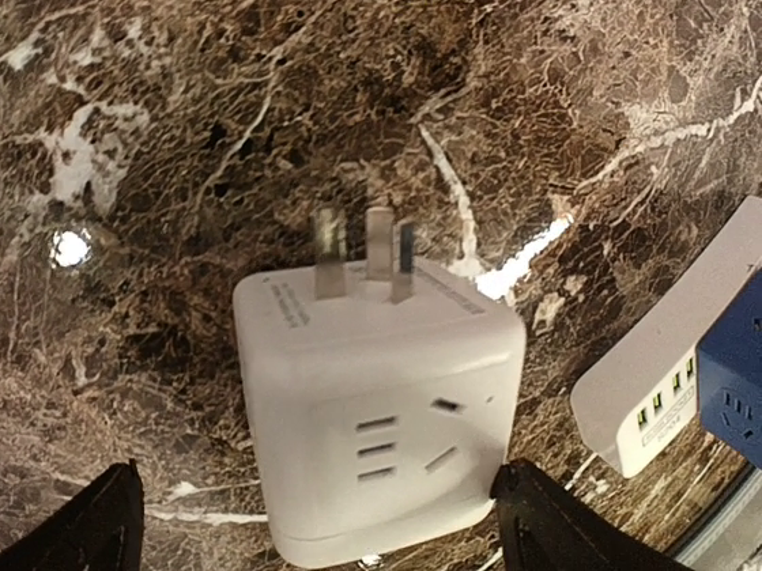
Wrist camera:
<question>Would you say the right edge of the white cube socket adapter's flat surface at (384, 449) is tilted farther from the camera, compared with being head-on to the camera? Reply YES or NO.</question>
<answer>YES</answer>
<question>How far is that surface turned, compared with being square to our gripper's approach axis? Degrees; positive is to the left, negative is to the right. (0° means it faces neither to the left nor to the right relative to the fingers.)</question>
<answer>-13</answer>
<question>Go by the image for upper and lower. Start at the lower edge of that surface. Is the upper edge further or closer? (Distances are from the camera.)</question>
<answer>Closer.</answer>
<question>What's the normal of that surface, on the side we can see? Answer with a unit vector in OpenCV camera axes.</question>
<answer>(0.34, 0.33, -0.88)</answer>
